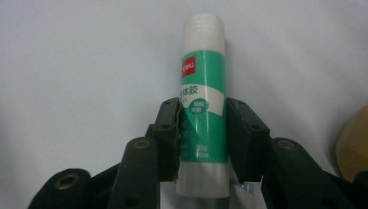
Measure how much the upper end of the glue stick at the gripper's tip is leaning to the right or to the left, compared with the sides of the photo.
to the left by 1 degree
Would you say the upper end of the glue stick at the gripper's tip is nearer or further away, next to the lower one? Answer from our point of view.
further away
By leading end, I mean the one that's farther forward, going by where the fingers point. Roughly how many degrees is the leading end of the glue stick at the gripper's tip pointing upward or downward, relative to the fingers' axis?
upward by 58 degrees
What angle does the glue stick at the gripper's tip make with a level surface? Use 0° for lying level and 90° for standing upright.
4 degrees
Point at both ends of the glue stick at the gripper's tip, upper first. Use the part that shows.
(202, 13) and (204, 197)
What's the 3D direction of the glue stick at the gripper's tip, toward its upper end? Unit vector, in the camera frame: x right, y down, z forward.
[0.01, -0.97, 0.25]
